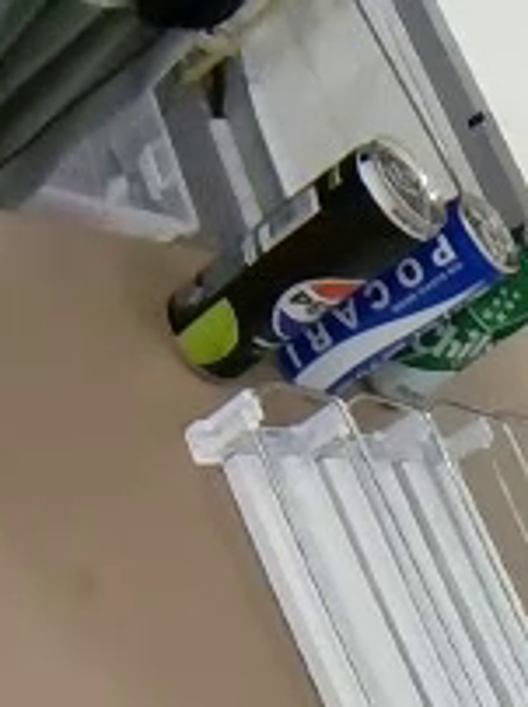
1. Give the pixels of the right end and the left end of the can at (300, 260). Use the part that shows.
(421, 171) and (183, 355)
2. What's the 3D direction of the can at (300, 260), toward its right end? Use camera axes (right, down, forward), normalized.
(0.69, -0.52, -0.51)
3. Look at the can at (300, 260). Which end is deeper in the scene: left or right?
left
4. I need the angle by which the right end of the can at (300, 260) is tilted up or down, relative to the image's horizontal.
38° up
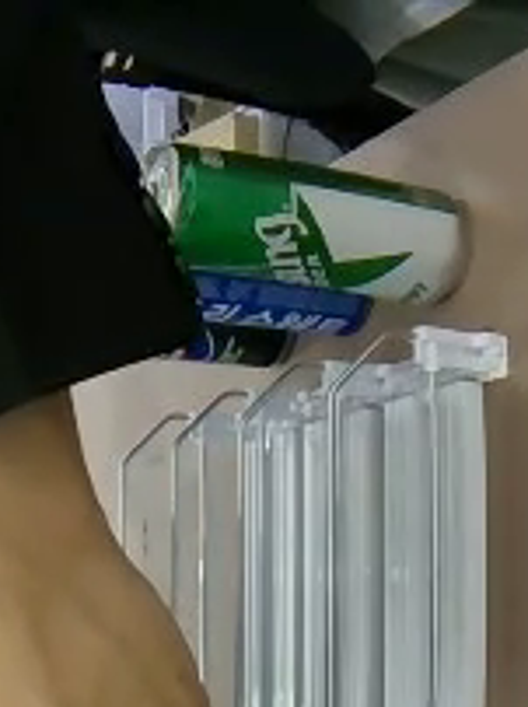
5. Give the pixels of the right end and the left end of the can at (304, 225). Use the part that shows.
(466, 256) and (141, 200)
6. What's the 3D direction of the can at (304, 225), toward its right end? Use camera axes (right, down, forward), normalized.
(0.91, 0.11, 0.40)
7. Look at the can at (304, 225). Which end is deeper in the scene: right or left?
right
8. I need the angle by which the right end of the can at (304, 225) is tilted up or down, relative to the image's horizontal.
10° down
